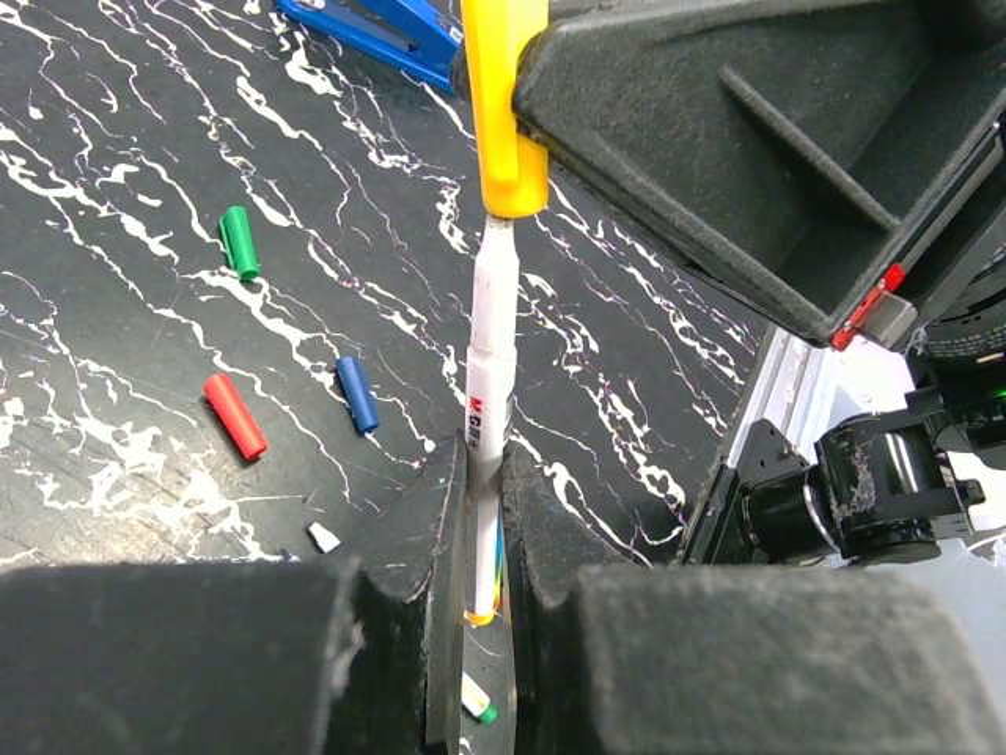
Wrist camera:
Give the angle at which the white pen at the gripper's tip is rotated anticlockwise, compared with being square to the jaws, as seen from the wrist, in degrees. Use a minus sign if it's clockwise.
-2
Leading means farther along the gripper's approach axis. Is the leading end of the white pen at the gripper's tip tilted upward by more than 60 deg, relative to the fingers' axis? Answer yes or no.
yes
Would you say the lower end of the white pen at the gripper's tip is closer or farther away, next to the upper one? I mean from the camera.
farther away
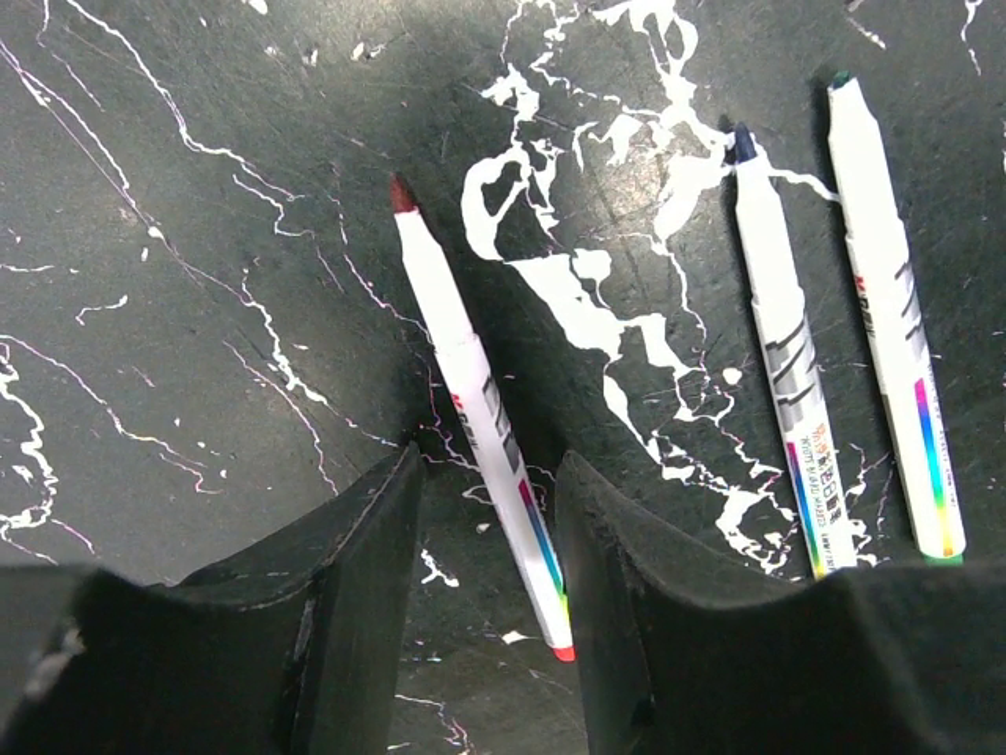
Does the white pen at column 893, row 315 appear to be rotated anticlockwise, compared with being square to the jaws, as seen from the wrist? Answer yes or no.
yes
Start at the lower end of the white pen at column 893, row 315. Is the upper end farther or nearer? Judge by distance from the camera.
nearer
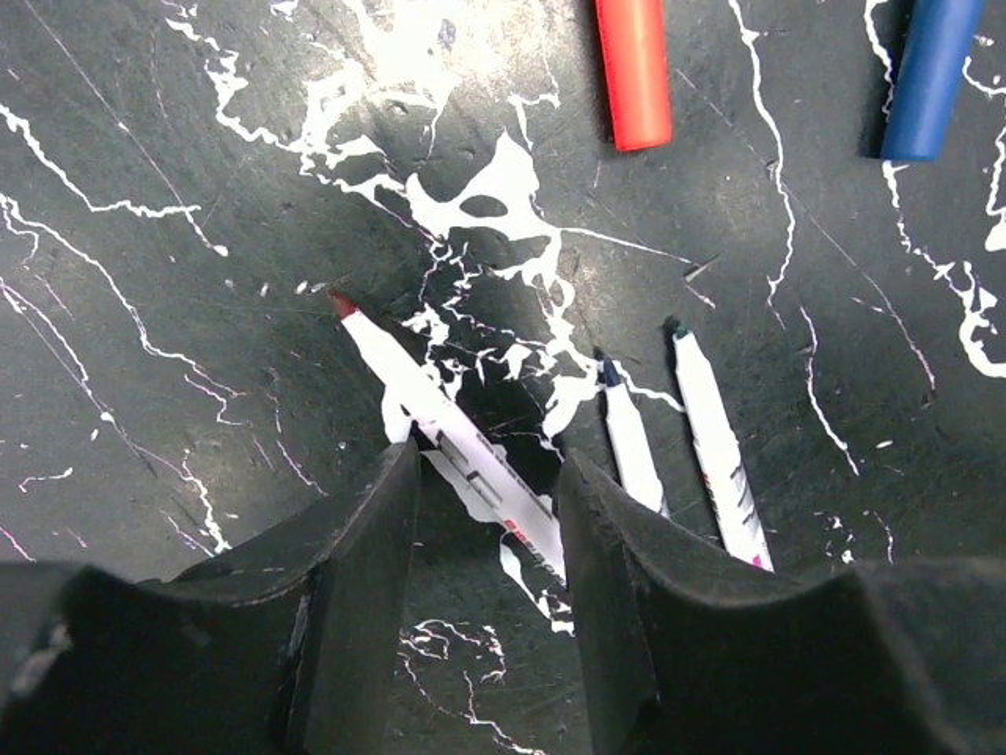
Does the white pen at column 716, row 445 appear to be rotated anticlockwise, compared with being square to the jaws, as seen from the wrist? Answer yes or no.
yes
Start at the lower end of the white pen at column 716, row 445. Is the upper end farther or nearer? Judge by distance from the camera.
nearer
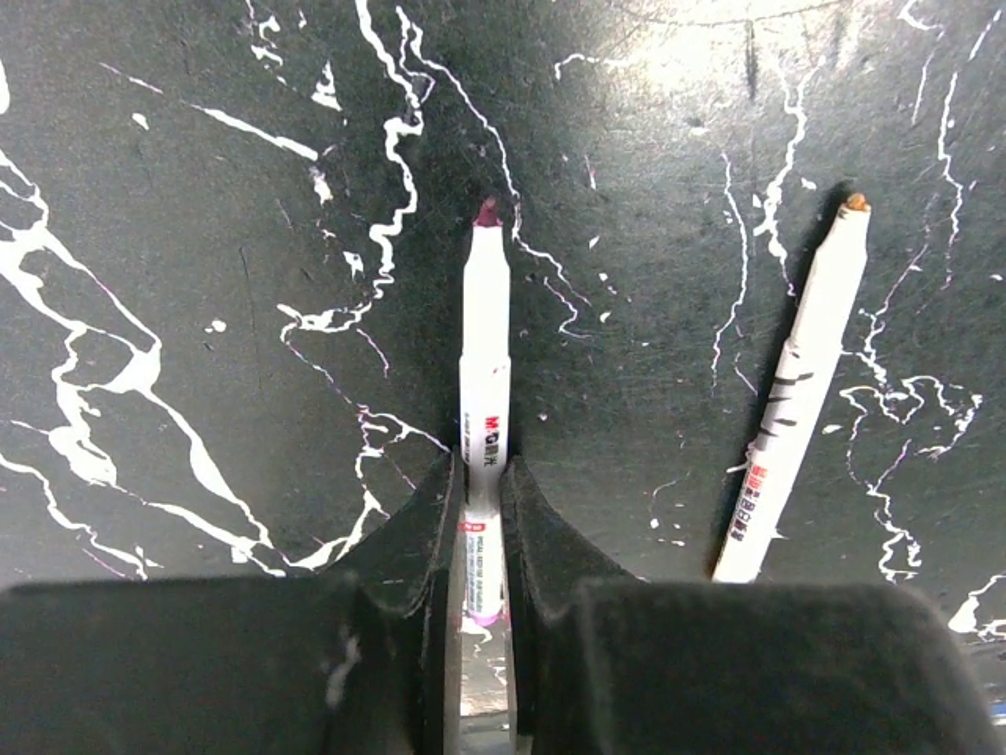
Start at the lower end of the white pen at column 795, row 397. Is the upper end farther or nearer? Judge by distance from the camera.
nearer
